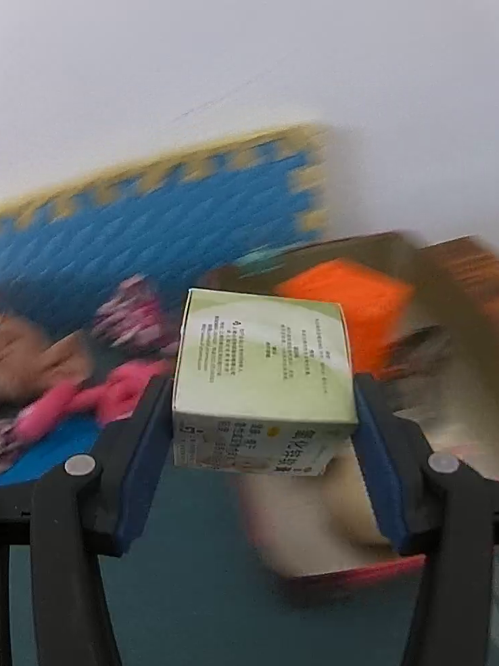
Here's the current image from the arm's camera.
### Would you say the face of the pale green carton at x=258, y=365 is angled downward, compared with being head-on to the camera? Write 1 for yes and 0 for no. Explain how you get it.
Normal (right, down, forward): (0.13, -0.61, -0.78)
Result: 0

